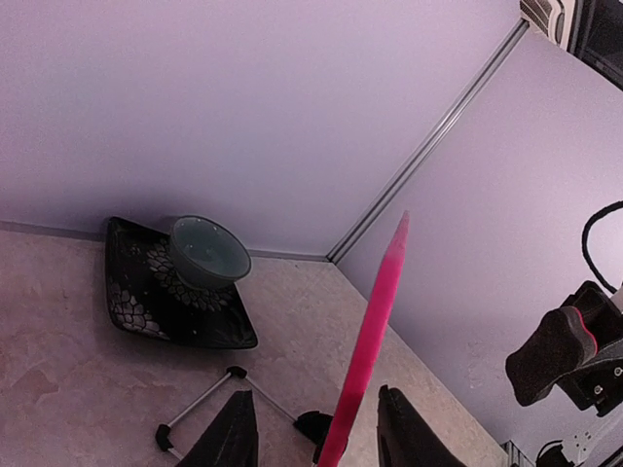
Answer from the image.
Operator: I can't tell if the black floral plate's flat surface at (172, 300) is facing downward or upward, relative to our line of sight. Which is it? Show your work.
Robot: Normal (right, down, forward): x=0.60, y=-0.75, z=-0.28
Result: up
